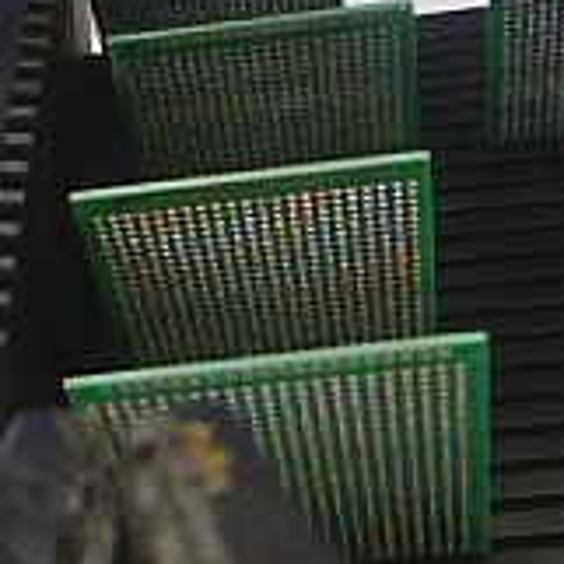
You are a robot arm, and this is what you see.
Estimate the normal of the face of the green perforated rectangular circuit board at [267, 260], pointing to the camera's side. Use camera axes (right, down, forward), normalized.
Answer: [0.14, 0.77, -0.63]
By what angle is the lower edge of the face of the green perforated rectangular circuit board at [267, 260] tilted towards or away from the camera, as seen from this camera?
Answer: Away from the camera by 50°.
